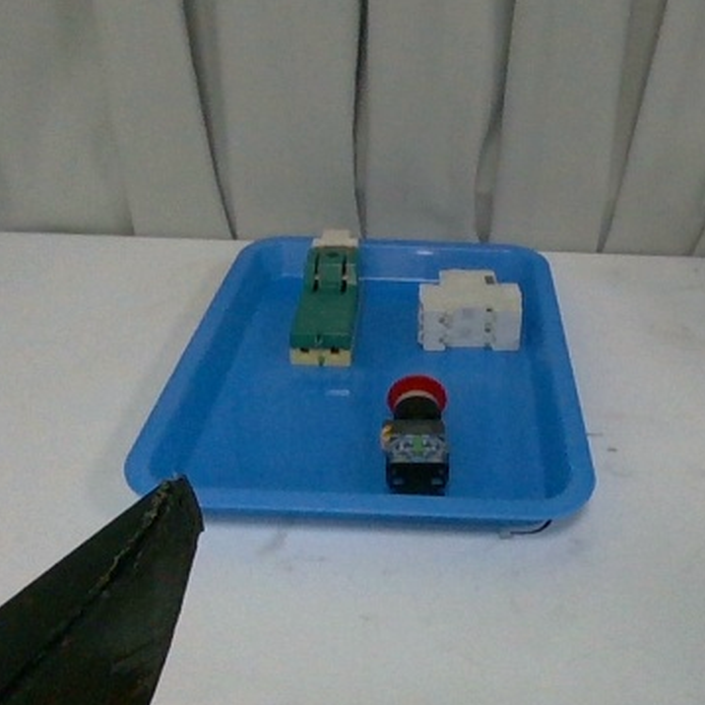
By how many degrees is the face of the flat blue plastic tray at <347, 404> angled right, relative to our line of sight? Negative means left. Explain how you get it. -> Normal (right, down, forward): (-0.03, -0.83, -0.56)
Result: -4
